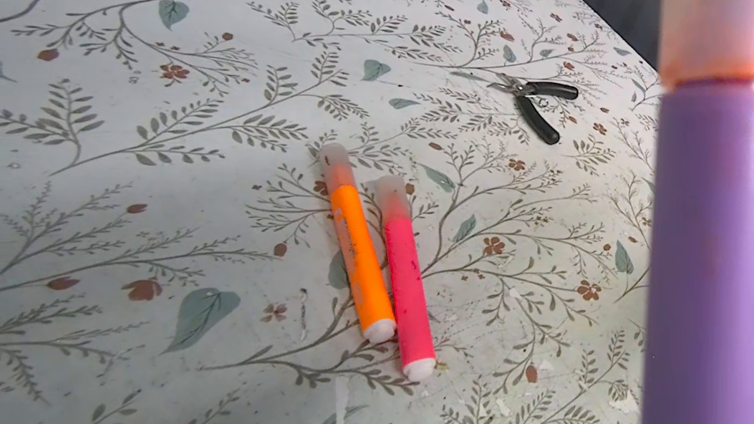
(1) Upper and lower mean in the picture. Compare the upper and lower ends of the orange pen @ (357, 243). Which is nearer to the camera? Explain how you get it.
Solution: Ends: lower (383, 341); upper (330, 143)
Axis, upper to lower (right, down, forward): x=0.21, y=0.75, z=-0.62
Result: lower
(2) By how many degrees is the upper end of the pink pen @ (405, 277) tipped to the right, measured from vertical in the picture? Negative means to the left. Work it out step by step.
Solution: Ends: upper (390, 175); lower (421, 381)
Result: -8
